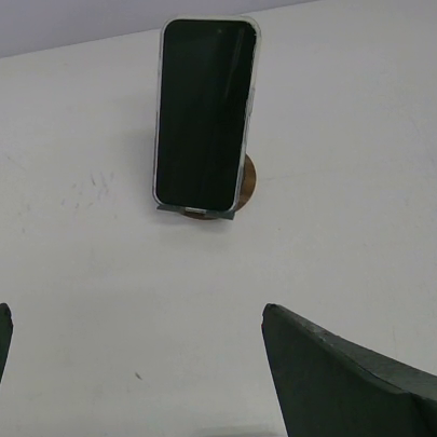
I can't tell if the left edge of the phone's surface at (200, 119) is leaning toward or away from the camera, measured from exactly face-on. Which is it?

Away

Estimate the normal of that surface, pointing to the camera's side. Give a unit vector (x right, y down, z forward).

(-0.14, 0.32, -0.94)

